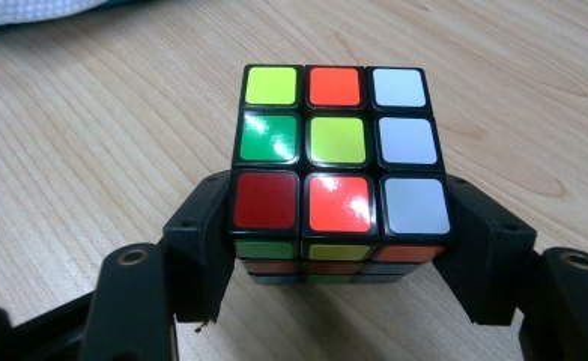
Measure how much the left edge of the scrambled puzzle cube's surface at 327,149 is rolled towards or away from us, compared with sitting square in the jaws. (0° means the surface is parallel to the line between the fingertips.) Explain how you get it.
Normal (right, down, forward): [-0.01, -0.43, -0.90]
Line between the fingertips: [1.00, 0.01, -0.01]
Result: 0°
